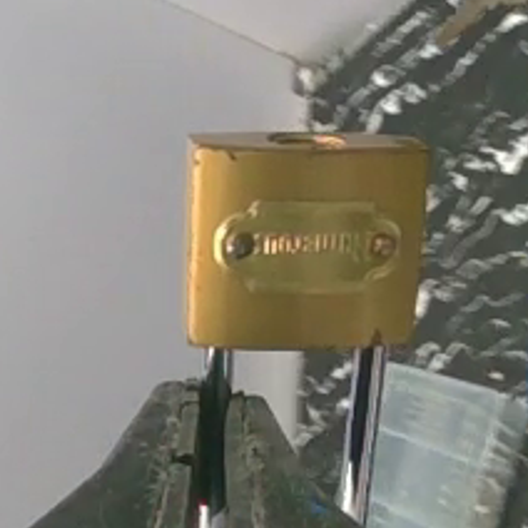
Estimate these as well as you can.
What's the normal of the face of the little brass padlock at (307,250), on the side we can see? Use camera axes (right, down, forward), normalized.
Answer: x=0.13, y=0.25, z=-0.96
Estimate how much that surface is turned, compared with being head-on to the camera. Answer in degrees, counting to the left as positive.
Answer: -10
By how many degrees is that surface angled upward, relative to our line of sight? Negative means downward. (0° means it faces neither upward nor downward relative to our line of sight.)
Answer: -14
